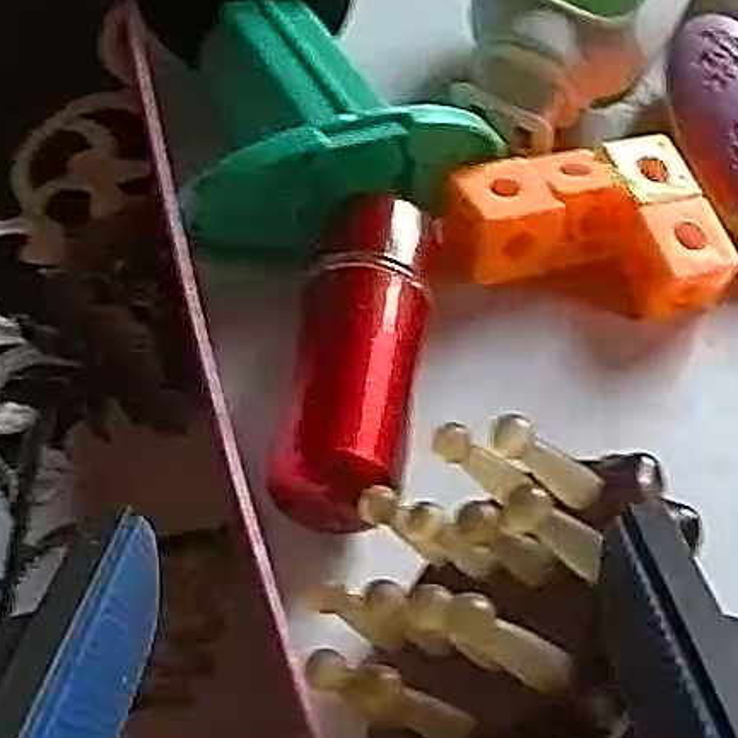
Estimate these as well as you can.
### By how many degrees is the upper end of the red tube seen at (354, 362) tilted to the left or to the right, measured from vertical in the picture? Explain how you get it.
Ends: upper (388, 194); lower (320, 530)
Result: Right by 12°

